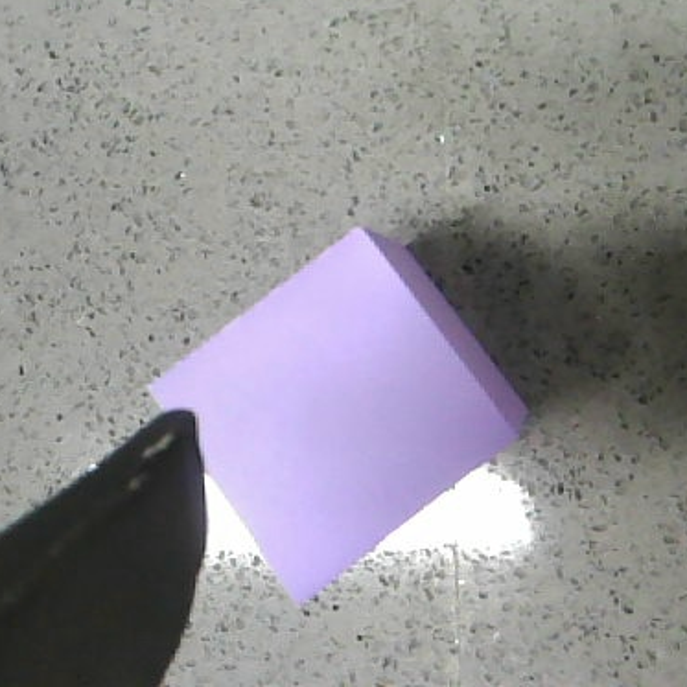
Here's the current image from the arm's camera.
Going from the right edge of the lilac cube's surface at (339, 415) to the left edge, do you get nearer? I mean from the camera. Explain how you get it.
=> Normal (right, down, forward): [-0.22, 0.03, -0.98]
Result: No
